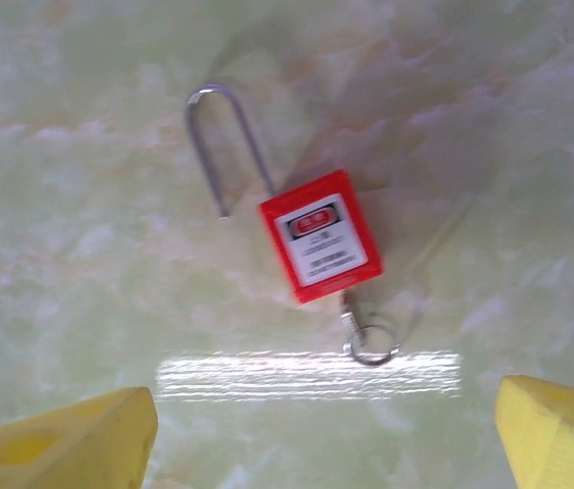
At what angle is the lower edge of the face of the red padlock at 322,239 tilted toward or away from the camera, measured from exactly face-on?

4° away from the camera

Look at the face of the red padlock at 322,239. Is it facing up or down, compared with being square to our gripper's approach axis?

up

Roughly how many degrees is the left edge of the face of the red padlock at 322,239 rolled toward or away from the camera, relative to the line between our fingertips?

7° away from the camera

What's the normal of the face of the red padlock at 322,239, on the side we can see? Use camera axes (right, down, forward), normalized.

[-0.21, 0.08, -0.97]

